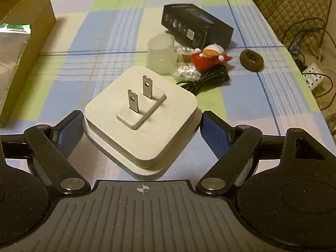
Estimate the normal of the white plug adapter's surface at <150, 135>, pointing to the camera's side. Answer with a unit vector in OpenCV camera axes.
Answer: [0.00, -0.47, -0.88]
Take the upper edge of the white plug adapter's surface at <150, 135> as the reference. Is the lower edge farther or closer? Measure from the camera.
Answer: Closer.
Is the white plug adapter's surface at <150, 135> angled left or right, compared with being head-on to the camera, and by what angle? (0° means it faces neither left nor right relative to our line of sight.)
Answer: 4 deg left.
